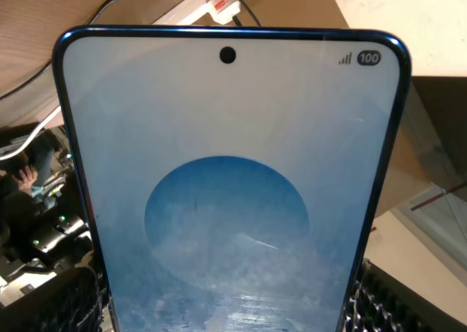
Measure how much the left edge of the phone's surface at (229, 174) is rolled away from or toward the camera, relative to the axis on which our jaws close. Away by 2°
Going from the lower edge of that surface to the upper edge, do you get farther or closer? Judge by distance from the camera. Closer
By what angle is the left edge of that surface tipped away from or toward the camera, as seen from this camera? Away by 2°
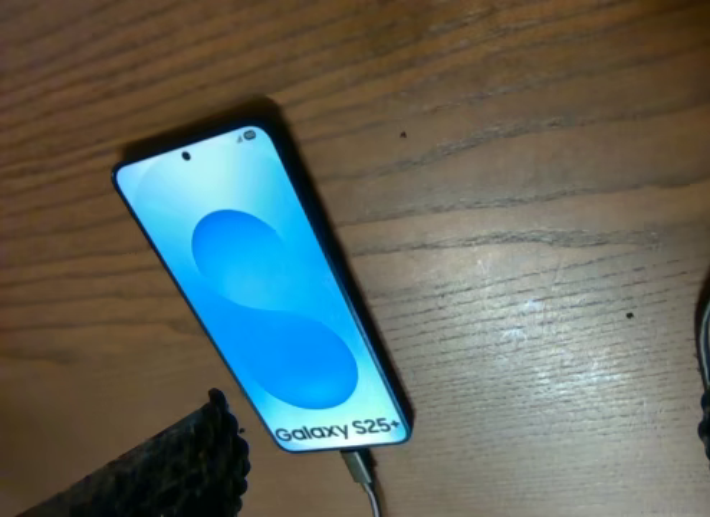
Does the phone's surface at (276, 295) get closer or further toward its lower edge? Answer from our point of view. Further
